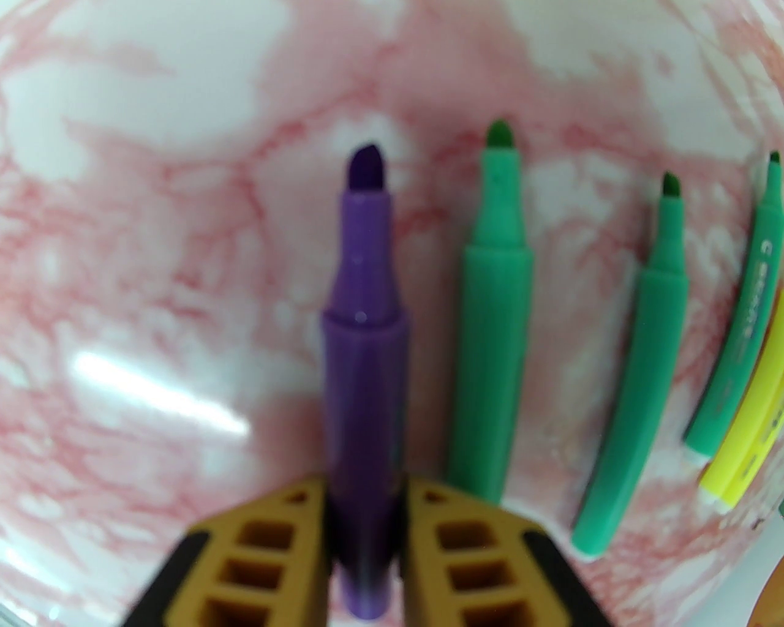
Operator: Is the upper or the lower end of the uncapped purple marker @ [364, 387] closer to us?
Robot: The upper end.
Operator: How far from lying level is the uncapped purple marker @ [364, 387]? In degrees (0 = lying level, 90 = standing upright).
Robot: 3 degrees.
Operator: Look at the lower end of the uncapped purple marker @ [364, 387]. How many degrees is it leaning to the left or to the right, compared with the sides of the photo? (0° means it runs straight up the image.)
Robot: To the left by 1 degree.
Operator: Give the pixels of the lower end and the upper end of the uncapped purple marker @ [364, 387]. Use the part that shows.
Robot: [362, 618] and [367, 144]
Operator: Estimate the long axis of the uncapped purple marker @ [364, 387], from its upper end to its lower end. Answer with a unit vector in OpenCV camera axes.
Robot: [-0.03, 0.95, 0.31]
